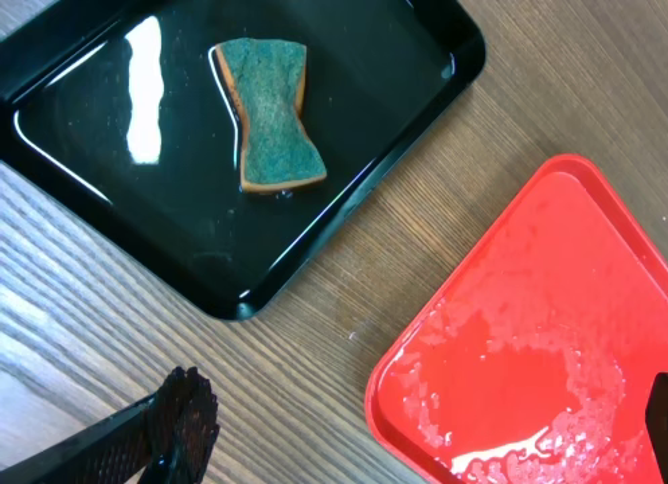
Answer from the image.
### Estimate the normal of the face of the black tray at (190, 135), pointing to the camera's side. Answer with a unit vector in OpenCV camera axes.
x=0.18, y=0.03, z=-0.98

